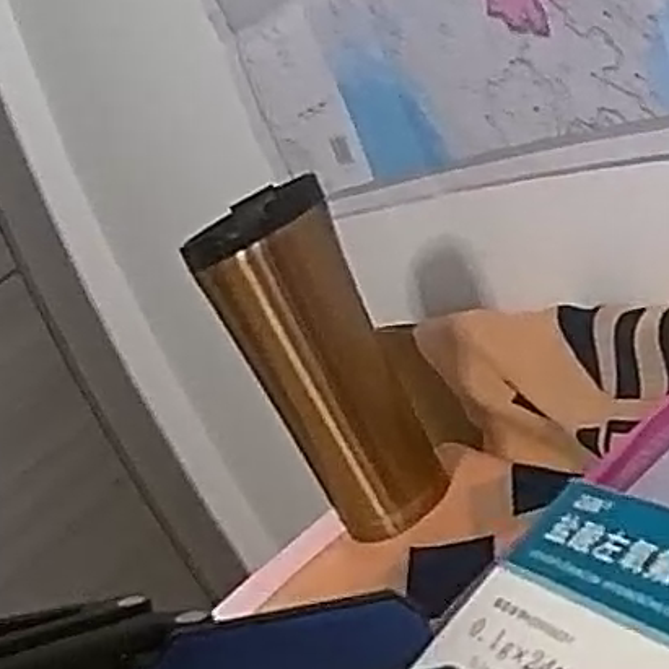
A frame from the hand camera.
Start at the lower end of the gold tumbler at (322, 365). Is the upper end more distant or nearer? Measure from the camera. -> Nearer
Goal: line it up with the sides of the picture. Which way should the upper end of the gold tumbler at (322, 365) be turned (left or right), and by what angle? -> Turn it right by 25°
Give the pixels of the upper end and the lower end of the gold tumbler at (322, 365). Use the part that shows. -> (249, 197) and (405, 530)
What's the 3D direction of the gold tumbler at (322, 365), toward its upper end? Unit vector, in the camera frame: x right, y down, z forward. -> (-0.42, -0.87, -0.26)
